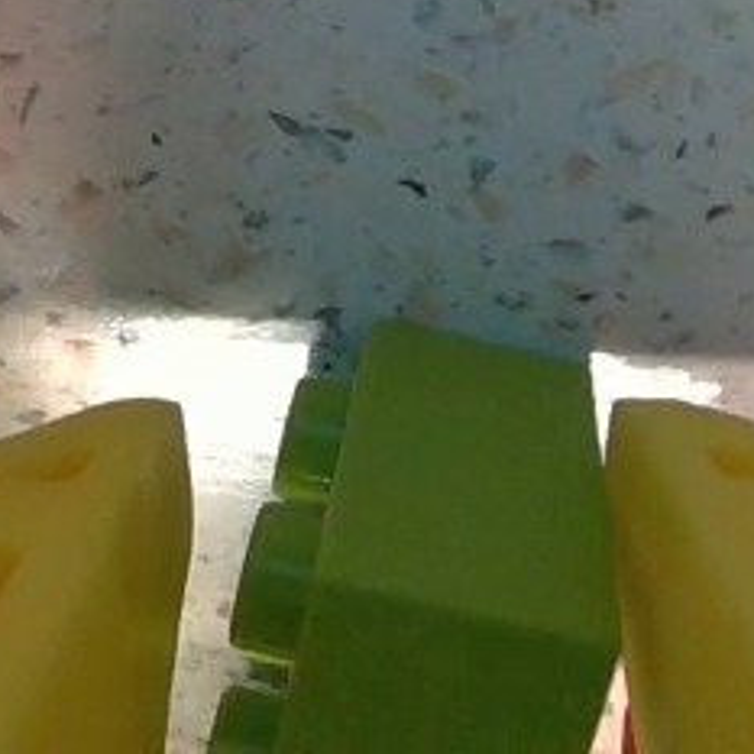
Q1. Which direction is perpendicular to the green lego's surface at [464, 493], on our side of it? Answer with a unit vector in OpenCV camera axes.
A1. x=0.14, y=-0.78, z=-0.61

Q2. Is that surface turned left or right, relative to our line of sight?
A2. right

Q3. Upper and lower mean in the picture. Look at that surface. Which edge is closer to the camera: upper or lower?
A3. the lower edge

